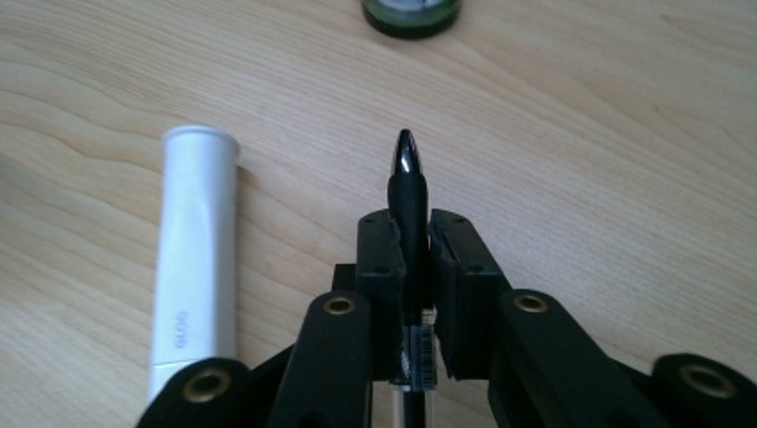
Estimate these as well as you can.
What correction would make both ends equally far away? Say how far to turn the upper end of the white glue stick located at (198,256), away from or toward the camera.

turn it 17 degrees toward the camera

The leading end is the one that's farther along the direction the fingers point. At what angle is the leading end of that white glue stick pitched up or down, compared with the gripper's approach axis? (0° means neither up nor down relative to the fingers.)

52 degrees up

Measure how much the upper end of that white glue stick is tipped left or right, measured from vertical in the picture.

2 degrees right

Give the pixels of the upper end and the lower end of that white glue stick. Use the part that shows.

(203,125) and (194,396)

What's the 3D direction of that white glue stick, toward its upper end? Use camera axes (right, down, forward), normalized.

x=-0.12, y=-0.93, z=0.34

